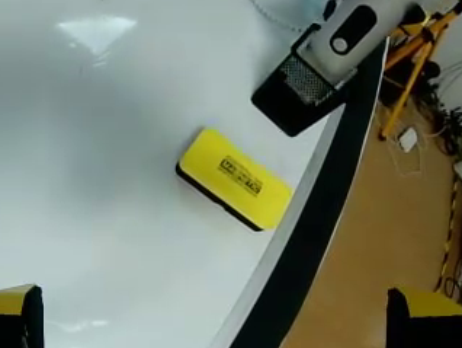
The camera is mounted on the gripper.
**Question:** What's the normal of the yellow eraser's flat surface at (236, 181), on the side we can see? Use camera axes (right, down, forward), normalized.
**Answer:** (0.37, -0.27, -0.89)

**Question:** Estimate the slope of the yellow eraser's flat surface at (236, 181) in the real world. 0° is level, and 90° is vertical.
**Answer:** 2°

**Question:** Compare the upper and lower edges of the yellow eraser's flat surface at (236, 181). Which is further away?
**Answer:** The upper edge

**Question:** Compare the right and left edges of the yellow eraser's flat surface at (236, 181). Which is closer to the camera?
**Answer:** The left edge

